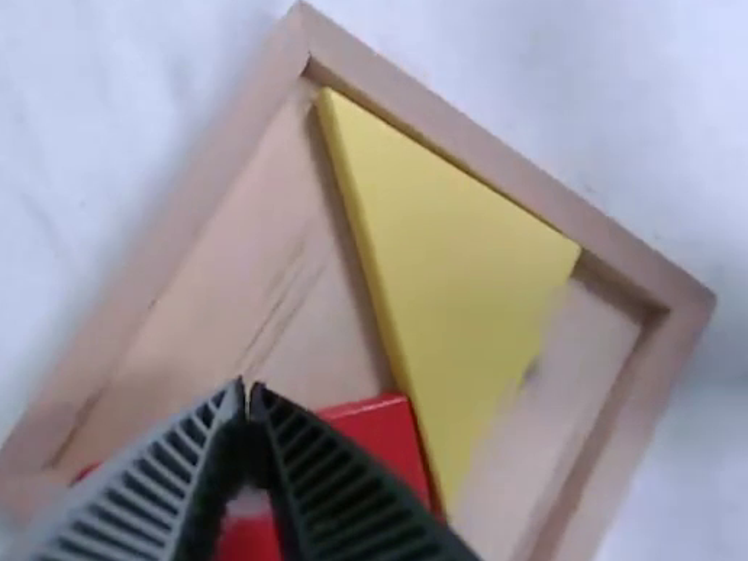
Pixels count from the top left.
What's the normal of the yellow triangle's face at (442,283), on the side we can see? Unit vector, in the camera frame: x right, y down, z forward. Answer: [0.33, -0.09, -0.94]
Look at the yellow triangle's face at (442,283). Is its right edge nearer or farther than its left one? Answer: farther
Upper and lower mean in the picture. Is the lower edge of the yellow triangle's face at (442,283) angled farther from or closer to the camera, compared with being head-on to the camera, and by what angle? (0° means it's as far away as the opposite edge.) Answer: closer by 6 degrees
